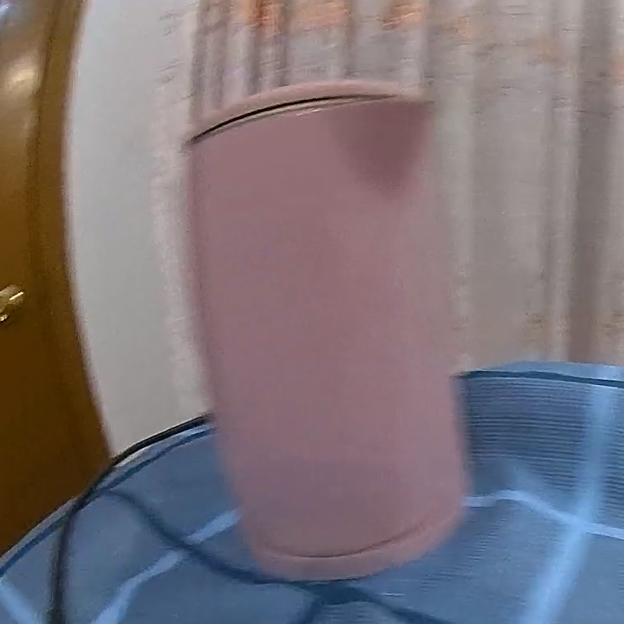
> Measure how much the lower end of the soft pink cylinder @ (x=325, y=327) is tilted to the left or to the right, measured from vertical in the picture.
5 degrees right
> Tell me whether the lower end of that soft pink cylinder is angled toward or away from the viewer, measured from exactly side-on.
away
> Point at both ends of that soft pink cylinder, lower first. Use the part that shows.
(x=364, y=575) and (x=316, y=84)
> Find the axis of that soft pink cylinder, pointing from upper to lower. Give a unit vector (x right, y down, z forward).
(0.13, 0.98, 0.13)
